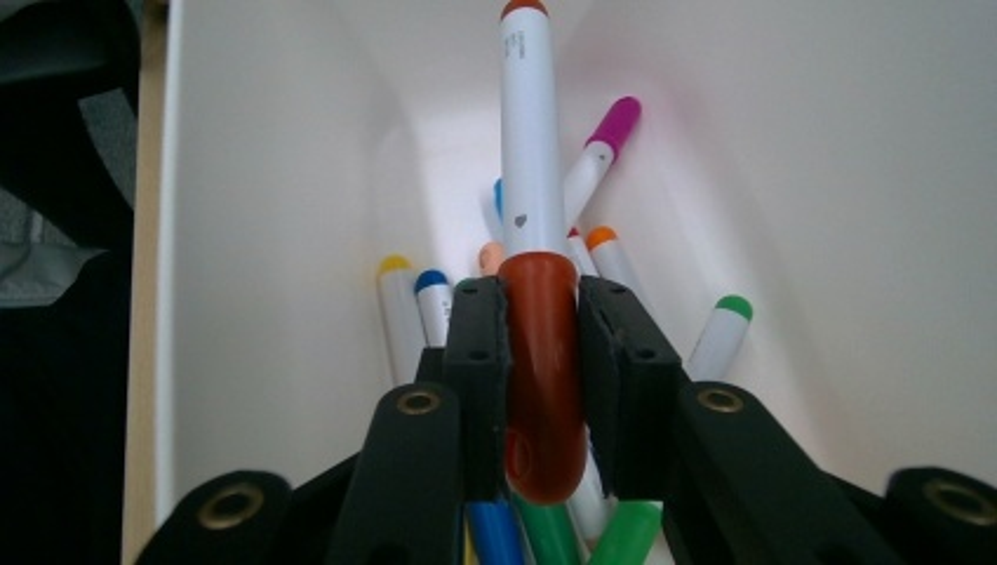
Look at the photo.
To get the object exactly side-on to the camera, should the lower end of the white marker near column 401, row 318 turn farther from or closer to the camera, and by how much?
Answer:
Turn it farther from the camera by 20°.
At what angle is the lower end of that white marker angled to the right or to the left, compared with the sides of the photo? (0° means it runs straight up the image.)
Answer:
Right by 9°.
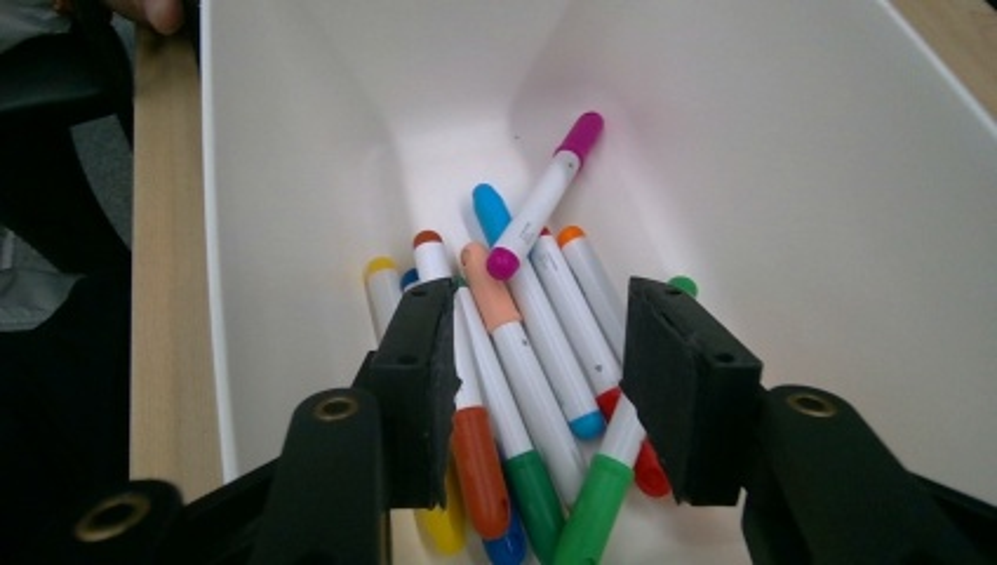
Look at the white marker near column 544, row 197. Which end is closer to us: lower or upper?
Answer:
Lower.
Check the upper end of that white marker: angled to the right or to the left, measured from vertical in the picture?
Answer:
Right.
